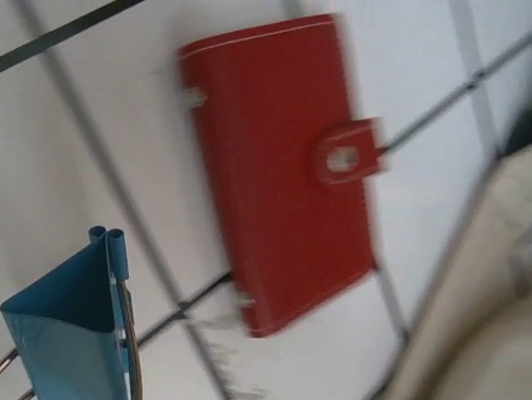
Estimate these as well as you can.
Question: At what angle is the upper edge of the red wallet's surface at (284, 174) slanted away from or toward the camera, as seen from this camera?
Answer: 4 degrees away from the camera.

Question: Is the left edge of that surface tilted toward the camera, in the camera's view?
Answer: Yes.

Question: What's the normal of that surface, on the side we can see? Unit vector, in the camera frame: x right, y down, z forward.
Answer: x=0.67, y=-0.02, z=-0.74

